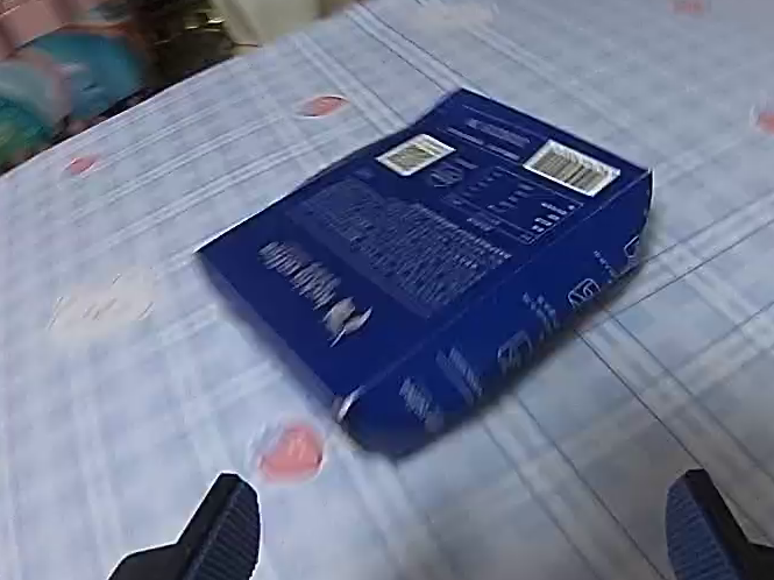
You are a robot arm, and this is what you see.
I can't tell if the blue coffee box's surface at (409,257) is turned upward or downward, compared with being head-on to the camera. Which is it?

up

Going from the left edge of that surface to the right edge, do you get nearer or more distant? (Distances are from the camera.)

nearer

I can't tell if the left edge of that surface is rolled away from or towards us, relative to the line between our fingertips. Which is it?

away

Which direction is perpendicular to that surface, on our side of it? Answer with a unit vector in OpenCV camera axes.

x=-0.21, y=-0.72, z=-0.66

